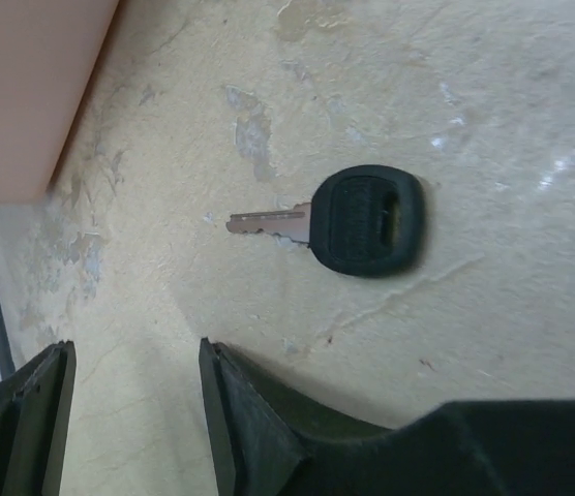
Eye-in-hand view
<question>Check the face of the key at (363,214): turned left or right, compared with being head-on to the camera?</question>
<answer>Left</answer>
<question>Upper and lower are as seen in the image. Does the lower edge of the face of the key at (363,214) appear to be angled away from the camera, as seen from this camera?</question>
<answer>No</answer>
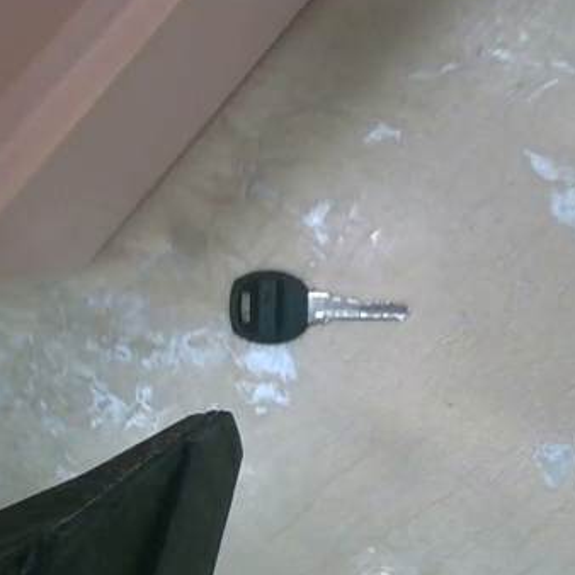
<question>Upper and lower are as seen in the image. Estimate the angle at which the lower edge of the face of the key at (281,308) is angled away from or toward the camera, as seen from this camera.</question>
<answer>5° away from the camera</answer>
